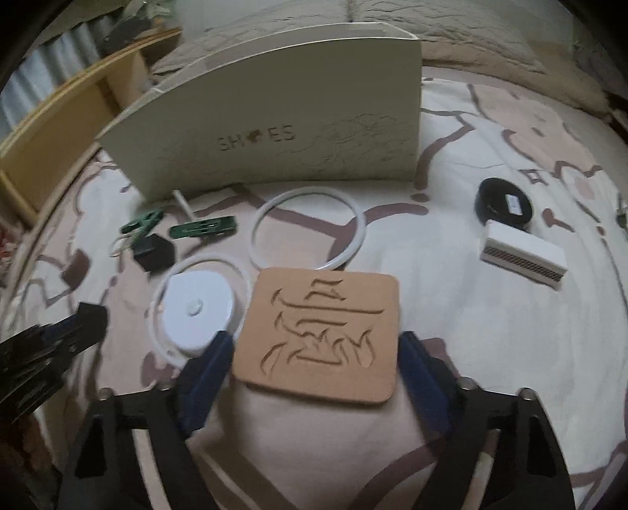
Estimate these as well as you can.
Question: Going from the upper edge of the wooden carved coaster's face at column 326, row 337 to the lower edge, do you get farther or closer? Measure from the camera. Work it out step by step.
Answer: Normal (right, down, forward): x=-0.15, y=-0.59, z=-0.79
Result: Closer.

